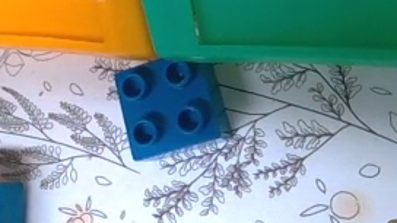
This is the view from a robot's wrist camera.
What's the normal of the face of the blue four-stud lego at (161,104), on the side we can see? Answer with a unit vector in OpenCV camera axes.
[-0.25, -0.06, -0.97]
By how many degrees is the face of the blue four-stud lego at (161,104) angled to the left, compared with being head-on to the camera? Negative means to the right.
18
